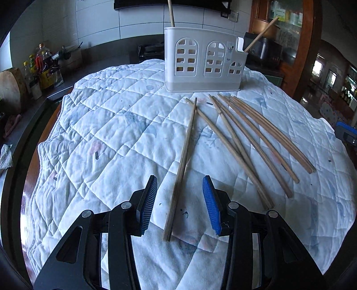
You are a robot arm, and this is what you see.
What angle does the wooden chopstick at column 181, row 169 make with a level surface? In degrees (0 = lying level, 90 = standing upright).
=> 1°
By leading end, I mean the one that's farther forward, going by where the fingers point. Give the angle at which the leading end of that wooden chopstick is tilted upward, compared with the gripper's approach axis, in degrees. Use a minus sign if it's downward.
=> 34
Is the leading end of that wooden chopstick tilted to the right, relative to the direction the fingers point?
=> Yes
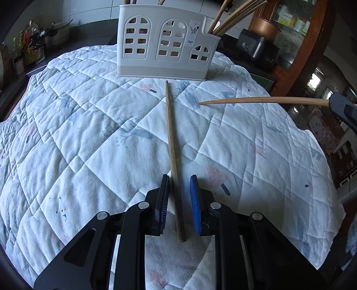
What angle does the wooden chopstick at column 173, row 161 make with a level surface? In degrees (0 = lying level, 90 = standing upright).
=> 0°
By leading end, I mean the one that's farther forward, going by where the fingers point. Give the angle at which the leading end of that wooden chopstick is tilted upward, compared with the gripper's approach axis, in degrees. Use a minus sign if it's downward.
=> 39
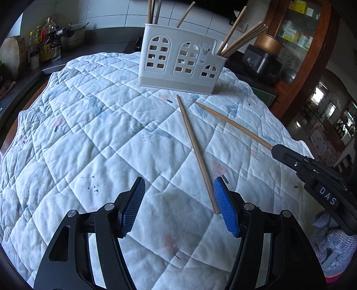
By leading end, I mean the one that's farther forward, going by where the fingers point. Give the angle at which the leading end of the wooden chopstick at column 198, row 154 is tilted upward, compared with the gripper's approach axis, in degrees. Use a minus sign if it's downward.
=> 37
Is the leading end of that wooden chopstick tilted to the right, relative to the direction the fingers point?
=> No
